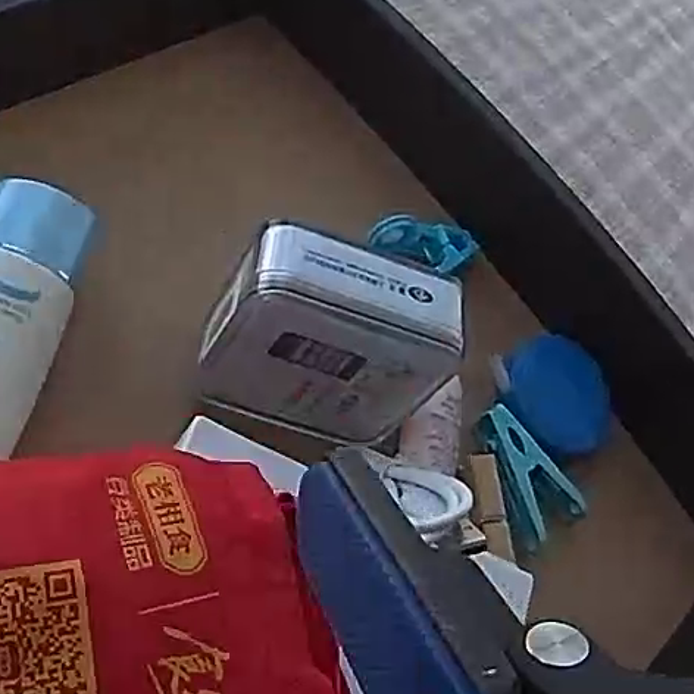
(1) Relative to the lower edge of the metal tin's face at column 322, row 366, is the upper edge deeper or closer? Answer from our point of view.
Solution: closer
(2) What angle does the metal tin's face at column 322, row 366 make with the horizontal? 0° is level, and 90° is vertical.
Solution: 87 degrees
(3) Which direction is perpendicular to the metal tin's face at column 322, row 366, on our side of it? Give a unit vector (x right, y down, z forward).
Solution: [-0.05, 0.81, -0.59]
